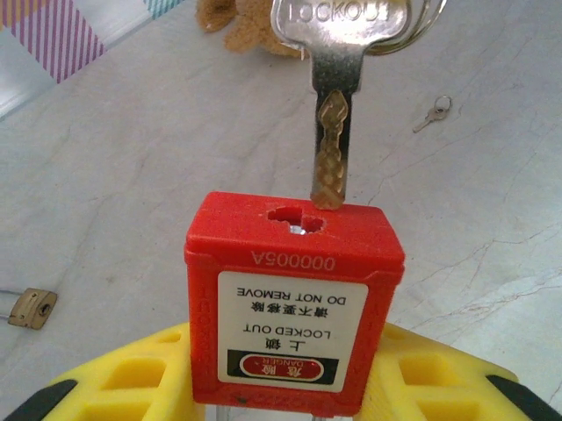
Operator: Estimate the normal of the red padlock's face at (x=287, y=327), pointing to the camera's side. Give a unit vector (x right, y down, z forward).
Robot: [-0.03, 0.41, -0.91]
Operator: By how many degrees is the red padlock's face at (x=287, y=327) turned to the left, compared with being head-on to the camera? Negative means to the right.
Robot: 1
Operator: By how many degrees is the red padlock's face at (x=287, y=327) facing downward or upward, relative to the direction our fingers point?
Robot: 1 degree upward
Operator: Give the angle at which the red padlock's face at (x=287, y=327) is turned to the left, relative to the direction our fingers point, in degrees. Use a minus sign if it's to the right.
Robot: 3
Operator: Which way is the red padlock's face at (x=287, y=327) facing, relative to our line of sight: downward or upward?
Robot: Downward
